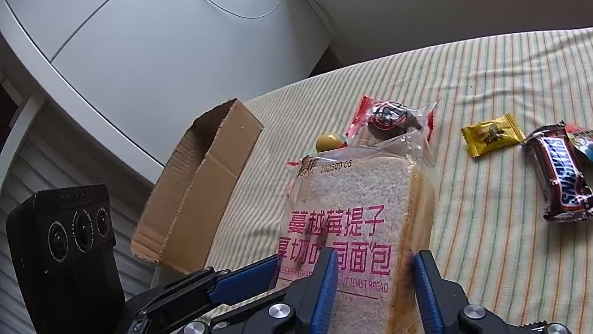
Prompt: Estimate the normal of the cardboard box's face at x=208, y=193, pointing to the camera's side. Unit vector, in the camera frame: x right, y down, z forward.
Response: (0.78, -0.07, -0.62)

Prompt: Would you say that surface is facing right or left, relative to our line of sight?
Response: right

